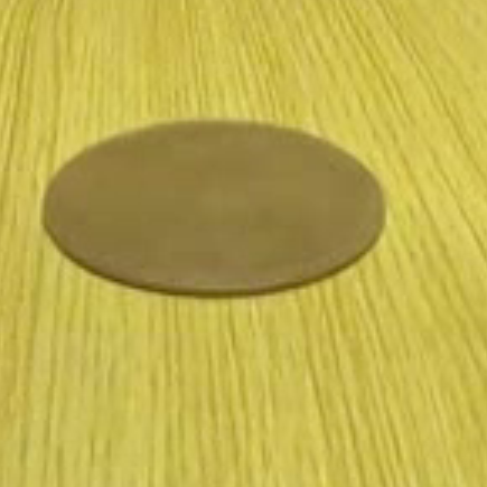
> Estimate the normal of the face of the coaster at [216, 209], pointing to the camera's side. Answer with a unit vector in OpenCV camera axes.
x=0.03, y=-0.81, z=-0.59
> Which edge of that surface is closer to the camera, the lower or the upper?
the lower edge
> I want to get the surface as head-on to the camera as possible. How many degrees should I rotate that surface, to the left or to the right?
turn it 1 deg to the left
